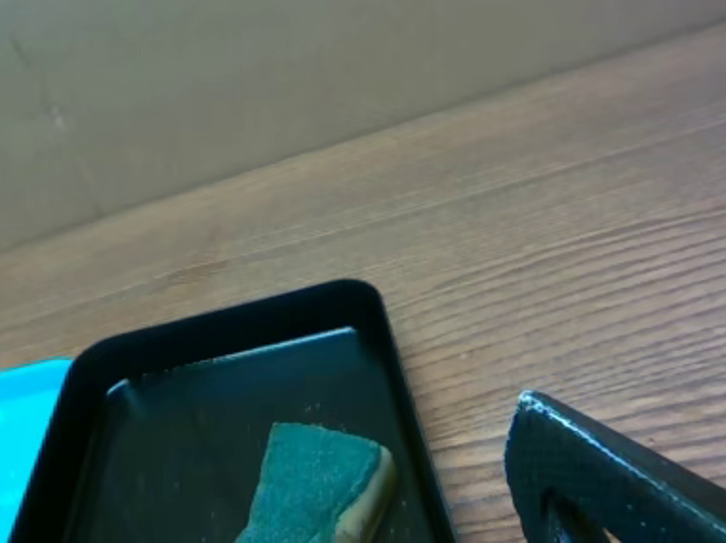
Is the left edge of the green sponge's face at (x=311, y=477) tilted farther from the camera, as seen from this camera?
Yes.
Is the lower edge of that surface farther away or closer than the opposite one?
Closer.
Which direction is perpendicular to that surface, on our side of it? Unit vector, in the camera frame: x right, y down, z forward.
(-0.23, -0.75, -0.61)
